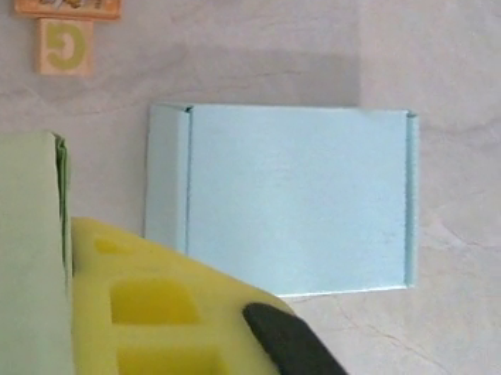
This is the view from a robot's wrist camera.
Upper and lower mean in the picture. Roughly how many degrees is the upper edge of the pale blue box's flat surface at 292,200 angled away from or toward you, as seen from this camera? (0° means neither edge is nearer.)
14° toward
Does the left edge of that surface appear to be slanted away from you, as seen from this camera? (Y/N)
N
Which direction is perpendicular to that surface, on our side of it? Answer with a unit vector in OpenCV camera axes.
[0.55, 0.19, -0.81]
